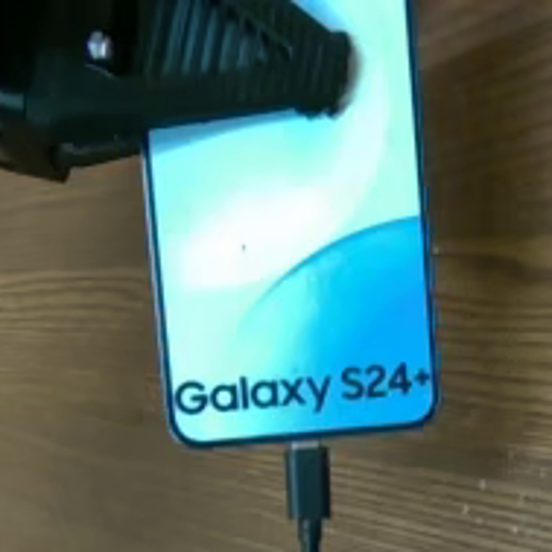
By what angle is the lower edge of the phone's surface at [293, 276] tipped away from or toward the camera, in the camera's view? 9 degrees toward the camera
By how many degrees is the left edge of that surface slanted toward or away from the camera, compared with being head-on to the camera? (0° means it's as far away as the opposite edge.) 4 degrees toward the camera
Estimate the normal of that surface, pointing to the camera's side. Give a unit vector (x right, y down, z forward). x=0.04, y=-0.15, z=-0.99
